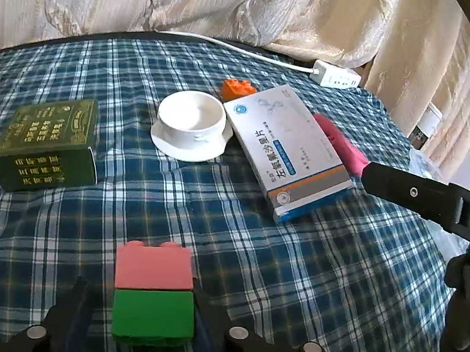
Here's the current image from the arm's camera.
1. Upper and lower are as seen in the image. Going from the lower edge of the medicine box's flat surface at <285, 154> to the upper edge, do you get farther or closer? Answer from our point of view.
Farther.
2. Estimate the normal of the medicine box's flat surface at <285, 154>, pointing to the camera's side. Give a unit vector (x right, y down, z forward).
[-0.06, -0.46, -0.88]
